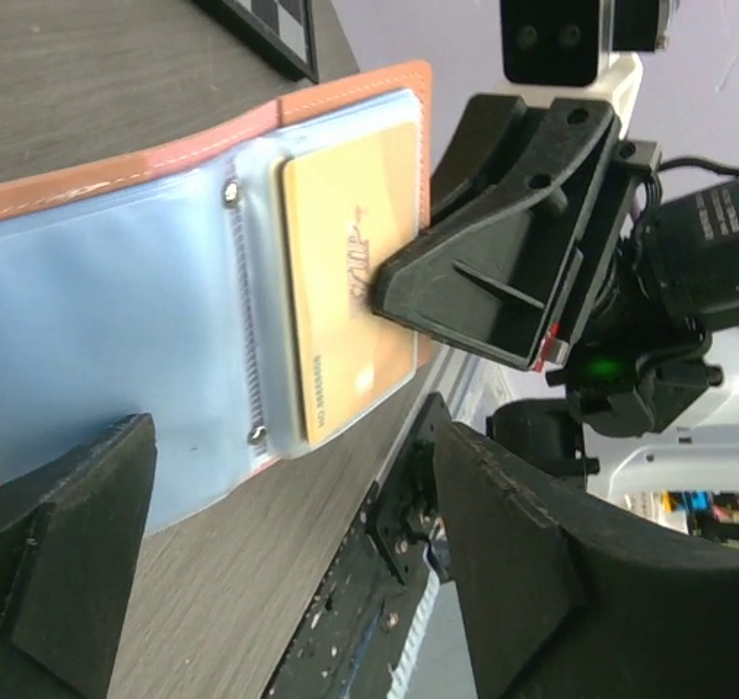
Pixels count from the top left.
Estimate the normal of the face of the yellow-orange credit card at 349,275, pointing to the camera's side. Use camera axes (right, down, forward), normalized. [0.81, 0.29, -0.50]
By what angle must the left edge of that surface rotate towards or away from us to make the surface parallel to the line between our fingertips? Turn it away from us by 49°
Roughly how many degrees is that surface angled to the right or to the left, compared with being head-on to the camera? Right by 55°
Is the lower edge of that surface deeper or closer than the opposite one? Deeper
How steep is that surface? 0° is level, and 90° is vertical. 30°
